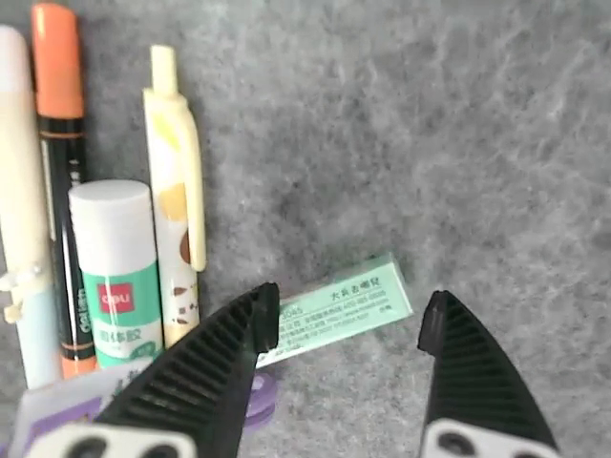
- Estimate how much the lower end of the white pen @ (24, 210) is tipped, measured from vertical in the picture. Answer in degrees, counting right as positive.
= 4
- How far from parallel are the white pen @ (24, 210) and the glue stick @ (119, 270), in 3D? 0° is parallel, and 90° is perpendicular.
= 8 degrees
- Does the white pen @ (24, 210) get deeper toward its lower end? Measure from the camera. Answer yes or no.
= Yes
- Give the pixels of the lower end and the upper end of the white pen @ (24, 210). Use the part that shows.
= (40, 386) and (13, 26)
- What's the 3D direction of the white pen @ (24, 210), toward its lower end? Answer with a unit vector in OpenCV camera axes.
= x=-0.15, y=0.92, z=0.35
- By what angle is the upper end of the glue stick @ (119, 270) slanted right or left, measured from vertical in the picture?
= Left by 6 degrees
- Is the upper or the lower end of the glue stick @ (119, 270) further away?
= Lower
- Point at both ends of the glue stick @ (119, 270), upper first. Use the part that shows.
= (109, 179) and (129, 362)
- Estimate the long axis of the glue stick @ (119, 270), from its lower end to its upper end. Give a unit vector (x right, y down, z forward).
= x=0.03, y=-0.95, z=-0.30
